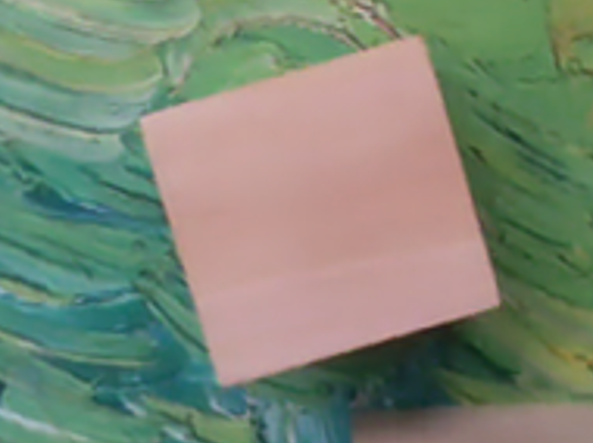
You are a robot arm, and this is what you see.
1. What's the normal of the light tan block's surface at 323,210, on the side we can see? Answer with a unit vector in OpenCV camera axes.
[-0.02, 0.07, -1.00]
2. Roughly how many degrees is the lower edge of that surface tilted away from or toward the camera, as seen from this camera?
away by 4°
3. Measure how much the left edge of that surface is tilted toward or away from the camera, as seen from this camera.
0°
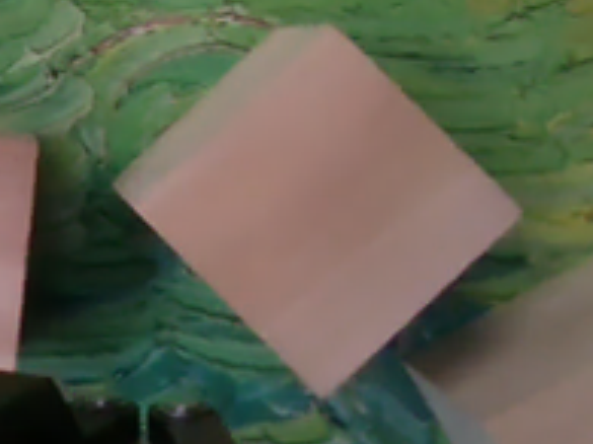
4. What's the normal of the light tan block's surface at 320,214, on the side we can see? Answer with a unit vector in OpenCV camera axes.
[0.21, 0.11, -0.97]
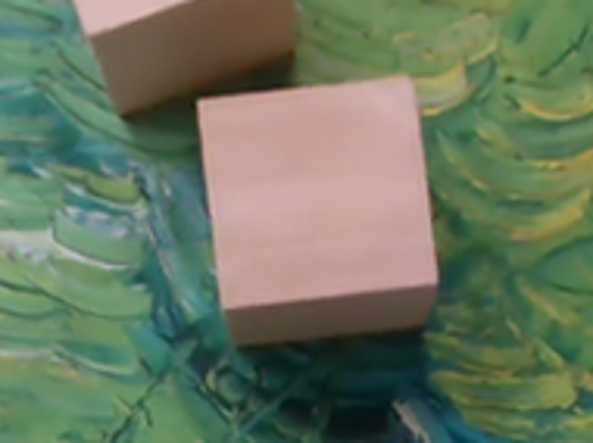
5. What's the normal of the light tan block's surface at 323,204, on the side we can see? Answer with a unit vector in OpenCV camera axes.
[0.00, -0.29, -0.96]
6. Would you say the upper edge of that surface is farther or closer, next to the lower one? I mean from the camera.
farther
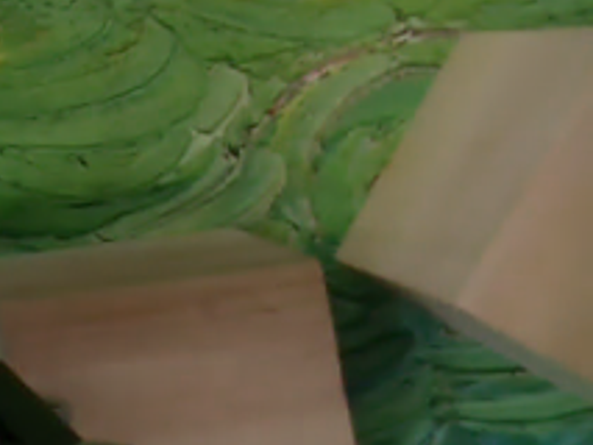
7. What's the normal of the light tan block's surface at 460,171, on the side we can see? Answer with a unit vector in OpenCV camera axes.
[-0.82, -0.47, -0.34]
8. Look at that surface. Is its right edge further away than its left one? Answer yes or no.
no
